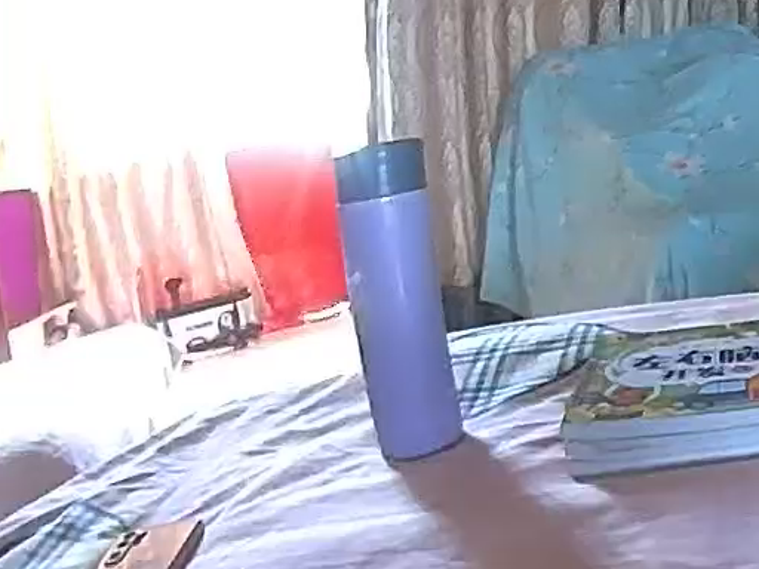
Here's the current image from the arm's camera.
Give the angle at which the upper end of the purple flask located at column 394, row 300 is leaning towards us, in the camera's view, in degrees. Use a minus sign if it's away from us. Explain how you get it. Ends: upper column 375, row 144; lower column 425, row 455
Axis, lower to upper (right, down, forward): [-0.18, -0.98, -0.11]
Result: 8
